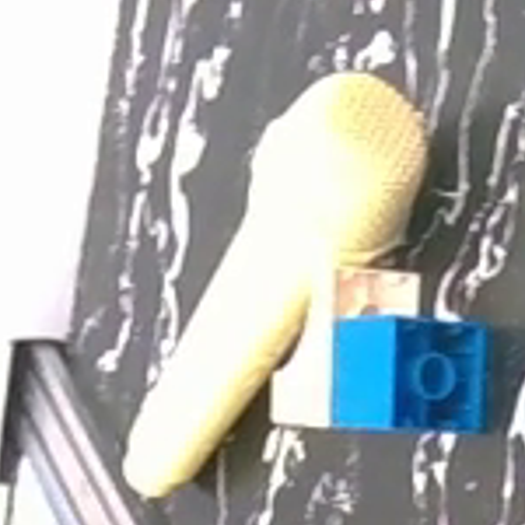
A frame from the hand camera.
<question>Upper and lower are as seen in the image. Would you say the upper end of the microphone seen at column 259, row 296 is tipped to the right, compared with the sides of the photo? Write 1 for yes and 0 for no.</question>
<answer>1</answer>
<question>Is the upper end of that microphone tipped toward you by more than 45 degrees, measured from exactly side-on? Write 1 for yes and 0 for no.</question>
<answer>1</answer>
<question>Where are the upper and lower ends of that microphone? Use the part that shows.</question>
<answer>column 389, row 83 and column 140, row 494</answer>
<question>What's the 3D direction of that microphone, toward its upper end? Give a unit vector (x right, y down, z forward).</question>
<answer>(0.34, -0.53, -0.78)</answer>
